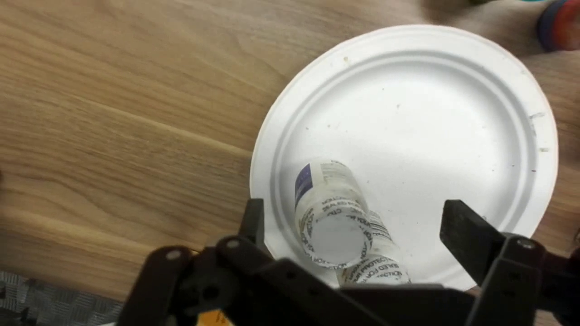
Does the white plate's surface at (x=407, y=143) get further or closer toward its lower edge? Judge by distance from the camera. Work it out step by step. Normal (right, down, forward): x=-0.01, y=0.33, z=-0.94
Result: further
